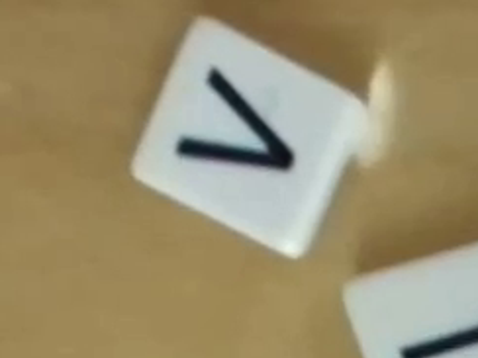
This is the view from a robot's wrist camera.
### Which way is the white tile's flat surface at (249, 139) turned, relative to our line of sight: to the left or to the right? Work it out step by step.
Normal (right, down, forward): (-0.35, -0.16, -0.92)
Result: left

